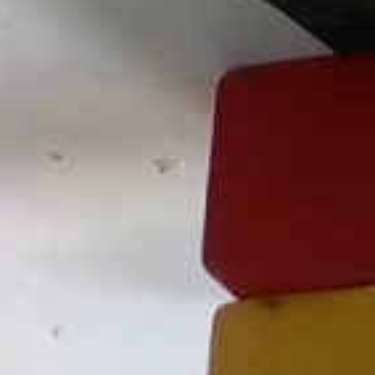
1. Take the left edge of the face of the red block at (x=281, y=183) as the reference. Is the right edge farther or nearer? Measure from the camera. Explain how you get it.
Normal (right, down, forward): (-0.42, -0.43, -0.80)
Result: Nearer
